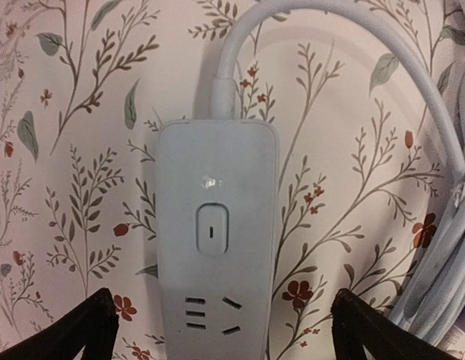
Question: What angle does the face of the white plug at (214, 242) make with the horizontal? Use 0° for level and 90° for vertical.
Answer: 2 degrees

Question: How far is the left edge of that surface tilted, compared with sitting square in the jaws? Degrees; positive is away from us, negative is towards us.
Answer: 5

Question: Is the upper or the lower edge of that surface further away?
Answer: Lower

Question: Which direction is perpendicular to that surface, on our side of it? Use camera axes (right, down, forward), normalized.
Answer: [-0.06, 0.08, -0.99]

